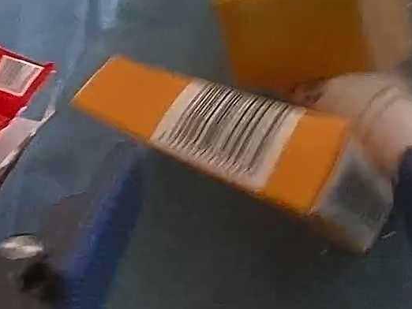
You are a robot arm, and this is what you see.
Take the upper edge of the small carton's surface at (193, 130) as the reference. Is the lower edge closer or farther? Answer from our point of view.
Closer.
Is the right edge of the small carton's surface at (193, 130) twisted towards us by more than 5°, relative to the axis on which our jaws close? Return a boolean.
True
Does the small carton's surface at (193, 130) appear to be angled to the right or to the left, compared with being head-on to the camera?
To the left.
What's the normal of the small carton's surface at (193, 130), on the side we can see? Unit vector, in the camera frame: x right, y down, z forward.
[-0.46, -0.49, -0.74]
